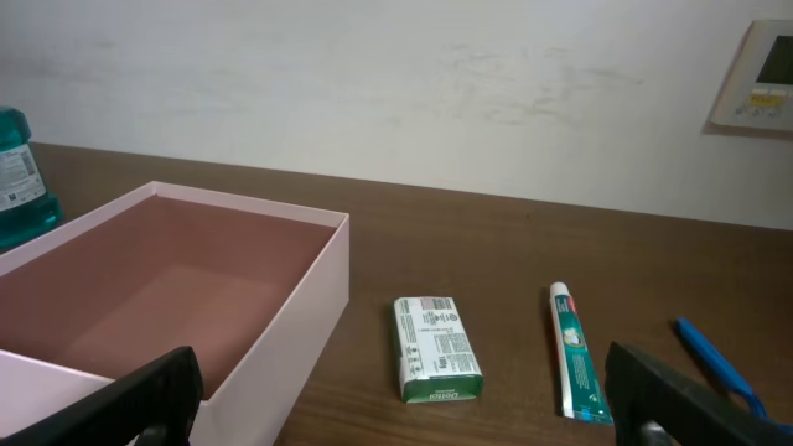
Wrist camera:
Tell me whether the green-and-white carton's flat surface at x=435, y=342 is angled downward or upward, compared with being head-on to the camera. Up.
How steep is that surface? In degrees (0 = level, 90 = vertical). 2°.
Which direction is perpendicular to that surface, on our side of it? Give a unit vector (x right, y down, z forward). (0.03, -0.87, -0.49)
